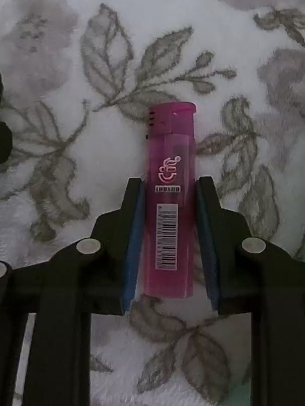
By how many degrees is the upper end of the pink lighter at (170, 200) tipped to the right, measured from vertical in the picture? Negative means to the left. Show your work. Ends: upper (171, 101); lower (168, 298)
Result: 1
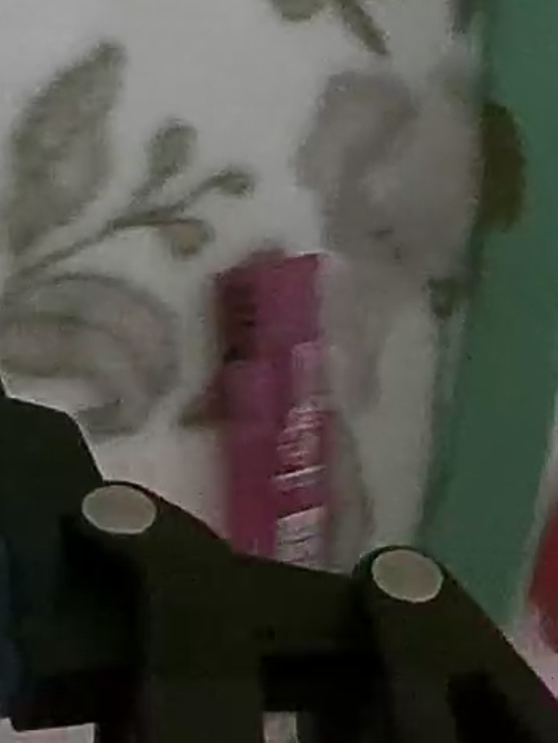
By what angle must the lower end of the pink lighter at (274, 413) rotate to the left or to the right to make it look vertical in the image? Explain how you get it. Ends: lower (280, 570); upper (260, 256)
Result: turn it 4° left
